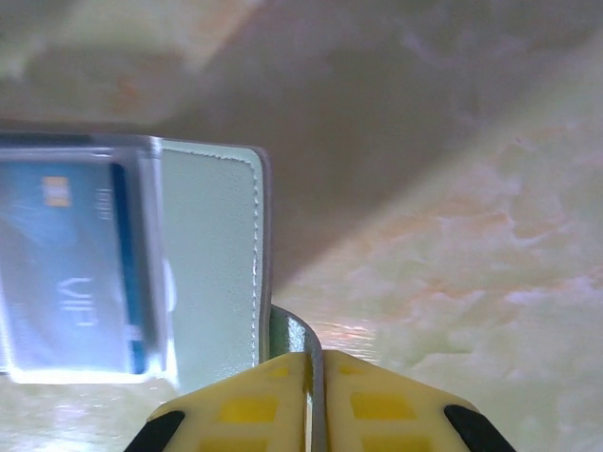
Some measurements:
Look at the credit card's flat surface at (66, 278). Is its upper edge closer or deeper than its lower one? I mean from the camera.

Closer.

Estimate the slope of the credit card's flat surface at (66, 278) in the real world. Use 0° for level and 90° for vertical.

2 deg.

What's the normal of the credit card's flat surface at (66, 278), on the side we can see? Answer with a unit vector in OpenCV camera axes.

(0.00, 0.24, -0.97)

